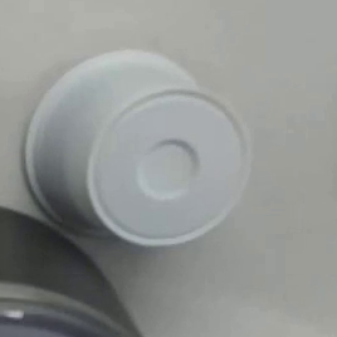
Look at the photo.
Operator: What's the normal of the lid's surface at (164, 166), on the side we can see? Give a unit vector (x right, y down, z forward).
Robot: [0.34, 0.15, -0.93]
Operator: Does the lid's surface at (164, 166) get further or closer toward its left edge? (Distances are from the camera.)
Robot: Closer.
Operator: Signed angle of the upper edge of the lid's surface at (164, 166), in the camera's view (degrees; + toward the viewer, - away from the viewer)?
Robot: 9
